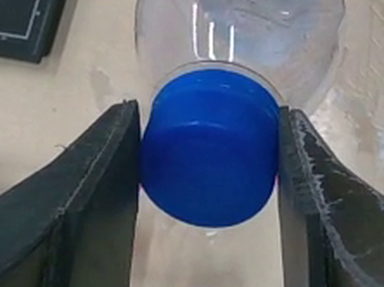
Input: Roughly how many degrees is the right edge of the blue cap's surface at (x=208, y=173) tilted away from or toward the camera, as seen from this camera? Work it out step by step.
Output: Normal (right, down, forward): (-0.09, 0.55, -0.83)
Result: Toward the camera by 5°.
